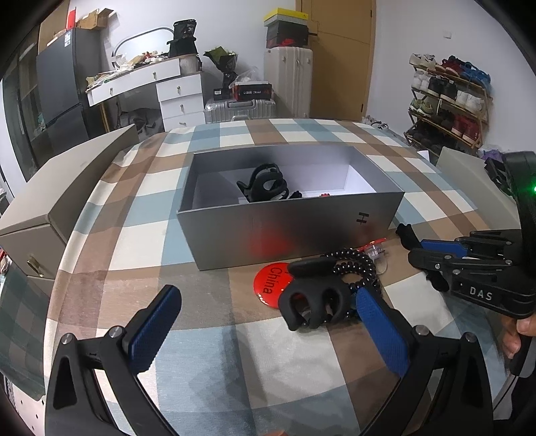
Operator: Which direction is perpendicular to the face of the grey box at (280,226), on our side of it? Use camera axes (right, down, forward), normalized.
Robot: (0.18, 0.65, -0.74)
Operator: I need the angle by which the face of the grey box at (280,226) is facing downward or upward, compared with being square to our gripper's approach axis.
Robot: downward by 29 deg
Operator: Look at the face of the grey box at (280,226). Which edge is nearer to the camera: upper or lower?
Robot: the upper edge
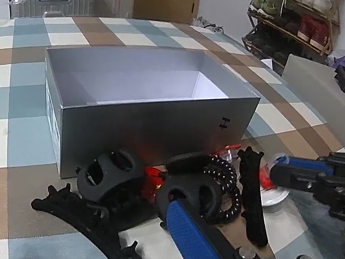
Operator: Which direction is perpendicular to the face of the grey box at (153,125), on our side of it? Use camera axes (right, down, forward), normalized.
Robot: (0.45, 0.62, -0.64)
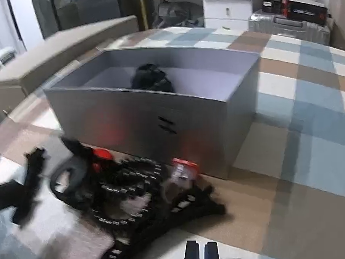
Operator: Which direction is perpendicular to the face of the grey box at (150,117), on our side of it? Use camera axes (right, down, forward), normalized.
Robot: (-0.47, 0.57, -0.68)
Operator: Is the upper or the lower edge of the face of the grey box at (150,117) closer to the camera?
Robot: the upper edge
